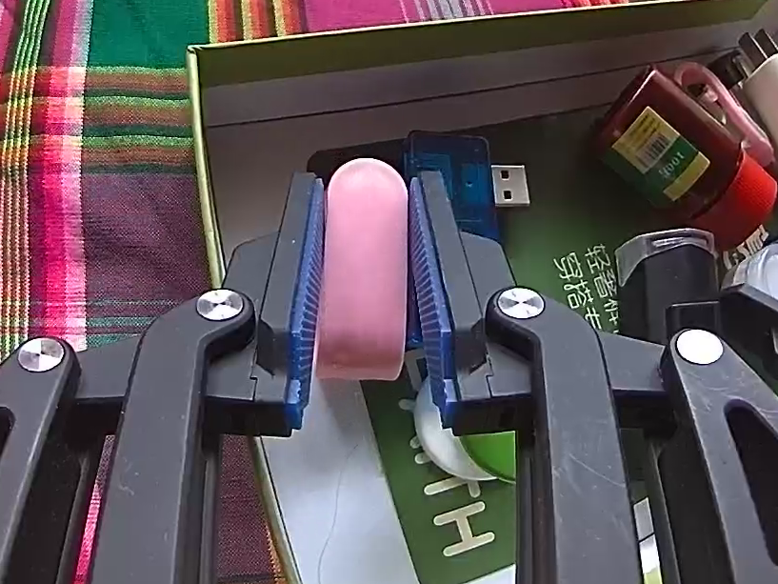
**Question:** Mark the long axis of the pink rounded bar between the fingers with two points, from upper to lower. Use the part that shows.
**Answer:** x=368, y=158 and x=358, y=380

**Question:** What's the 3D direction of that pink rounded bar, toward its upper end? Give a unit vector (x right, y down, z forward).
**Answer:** (0.03, -0.99, 0.12)

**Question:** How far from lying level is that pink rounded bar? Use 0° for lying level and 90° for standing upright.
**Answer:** 7 deg

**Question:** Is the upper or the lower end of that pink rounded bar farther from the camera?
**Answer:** the upper end

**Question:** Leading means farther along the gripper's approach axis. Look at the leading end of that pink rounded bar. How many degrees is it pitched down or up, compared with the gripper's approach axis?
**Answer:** up by 43 deg

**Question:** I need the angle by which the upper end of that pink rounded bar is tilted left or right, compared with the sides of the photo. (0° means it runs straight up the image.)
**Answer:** right by 3 deg

